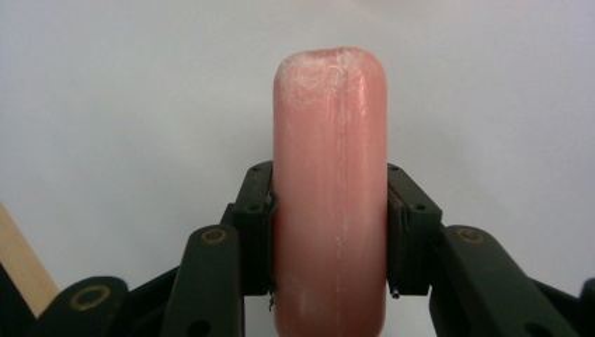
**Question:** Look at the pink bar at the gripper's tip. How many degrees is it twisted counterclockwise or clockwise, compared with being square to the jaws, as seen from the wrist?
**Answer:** 1 degree counterclockwise

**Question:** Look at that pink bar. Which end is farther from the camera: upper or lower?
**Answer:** Lower

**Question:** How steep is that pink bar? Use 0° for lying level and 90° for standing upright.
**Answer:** 15 degrees

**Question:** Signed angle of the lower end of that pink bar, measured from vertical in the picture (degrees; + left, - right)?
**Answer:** 0

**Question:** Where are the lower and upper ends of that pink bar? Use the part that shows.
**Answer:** 329,336 and 327,49

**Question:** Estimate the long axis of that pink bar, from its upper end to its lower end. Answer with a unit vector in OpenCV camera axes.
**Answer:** (0.02, 1.00, 0.09)

